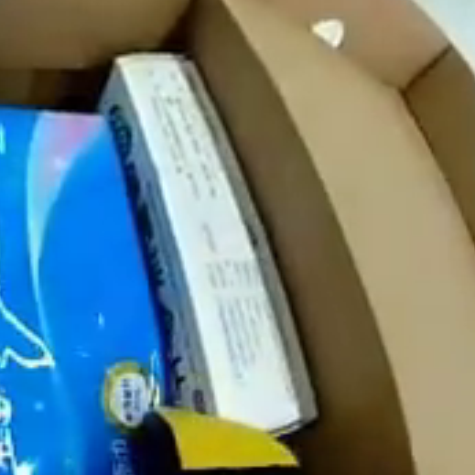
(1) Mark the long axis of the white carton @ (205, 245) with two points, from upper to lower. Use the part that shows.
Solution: (129, 54) and (261, 441)
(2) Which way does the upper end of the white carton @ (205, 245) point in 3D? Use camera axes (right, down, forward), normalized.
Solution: [-0.35, -0.86, 0.37]
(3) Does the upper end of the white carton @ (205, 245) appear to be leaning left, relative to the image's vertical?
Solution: yep
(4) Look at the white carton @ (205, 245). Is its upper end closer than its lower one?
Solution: nope
